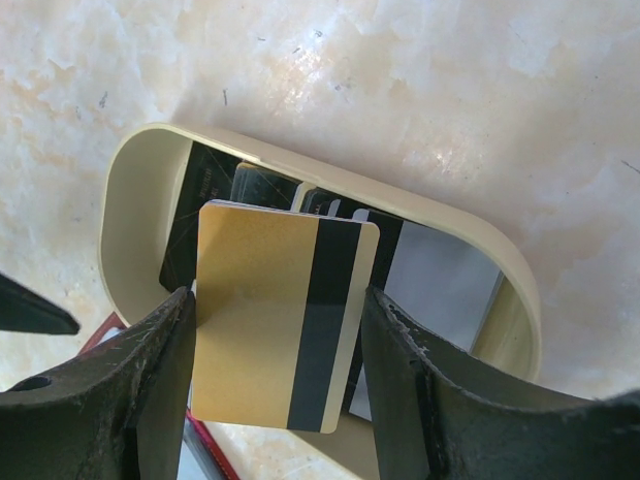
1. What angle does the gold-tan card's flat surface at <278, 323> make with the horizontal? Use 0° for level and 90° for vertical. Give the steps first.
Normal (right, down, forward): (0.05, 0.39, -0.92)
Up: (-0.45, 0.17, -0.88)
Result: 32 degrees.
